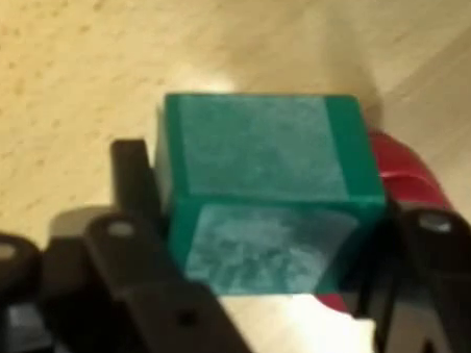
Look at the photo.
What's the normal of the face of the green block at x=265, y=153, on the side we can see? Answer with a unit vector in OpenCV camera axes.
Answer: x=0.11, y=-0.65, z=-0.75
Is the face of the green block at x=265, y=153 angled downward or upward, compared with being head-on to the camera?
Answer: up
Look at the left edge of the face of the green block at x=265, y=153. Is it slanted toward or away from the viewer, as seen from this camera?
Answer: toward
